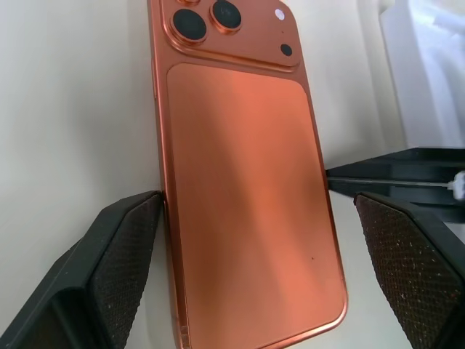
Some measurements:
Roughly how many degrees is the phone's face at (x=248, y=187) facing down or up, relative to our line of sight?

up by 12°

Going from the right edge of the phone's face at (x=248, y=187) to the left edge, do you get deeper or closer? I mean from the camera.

closer

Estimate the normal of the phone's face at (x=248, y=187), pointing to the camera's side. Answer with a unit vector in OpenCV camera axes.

(0.47, -0.21, -0.86)

